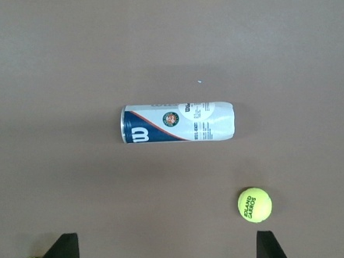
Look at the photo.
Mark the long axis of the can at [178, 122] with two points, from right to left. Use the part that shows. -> [234, 120] and [121, 124]
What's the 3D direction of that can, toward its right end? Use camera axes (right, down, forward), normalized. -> (1.00, -0.03, -0.05)
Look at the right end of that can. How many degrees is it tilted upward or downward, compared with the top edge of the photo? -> 2° up
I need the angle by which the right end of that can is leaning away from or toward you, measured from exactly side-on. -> 2° toward
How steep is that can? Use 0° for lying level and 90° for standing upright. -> 2°
